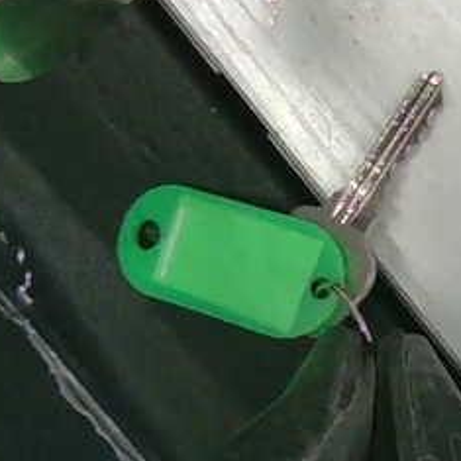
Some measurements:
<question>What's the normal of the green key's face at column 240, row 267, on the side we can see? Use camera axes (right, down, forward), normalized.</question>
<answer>[-0.28, 0.03, -0.96]</answer>
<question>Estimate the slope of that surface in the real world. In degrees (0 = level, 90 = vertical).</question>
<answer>9 degrees</answer>
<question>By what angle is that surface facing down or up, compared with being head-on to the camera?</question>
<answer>4 degrees down</answer>
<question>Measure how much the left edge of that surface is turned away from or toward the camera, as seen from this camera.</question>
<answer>16 degrees away from the camera</answer>
